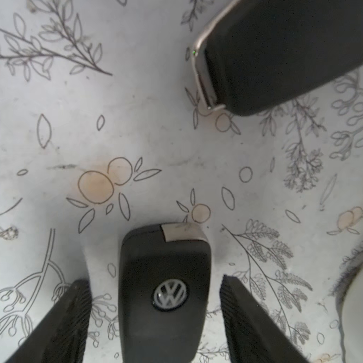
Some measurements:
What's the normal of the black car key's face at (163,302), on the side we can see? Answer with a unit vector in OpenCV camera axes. (0.27, 0.39, -0.88)
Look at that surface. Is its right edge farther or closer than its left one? Farther
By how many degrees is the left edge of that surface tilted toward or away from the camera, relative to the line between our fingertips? 9° toward
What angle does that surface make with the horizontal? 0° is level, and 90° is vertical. 2°
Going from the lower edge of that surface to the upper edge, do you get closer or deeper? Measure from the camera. Closer
